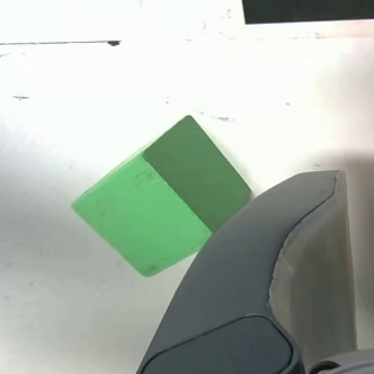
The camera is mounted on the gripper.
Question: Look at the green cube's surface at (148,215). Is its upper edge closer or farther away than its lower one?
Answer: Closer.

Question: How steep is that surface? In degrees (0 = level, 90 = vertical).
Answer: 0°.

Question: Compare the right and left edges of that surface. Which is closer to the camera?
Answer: The right edge.

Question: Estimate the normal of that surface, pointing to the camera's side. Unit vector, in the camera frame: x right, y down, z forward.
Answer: x=-0.39, y=0.46, z=-0.80

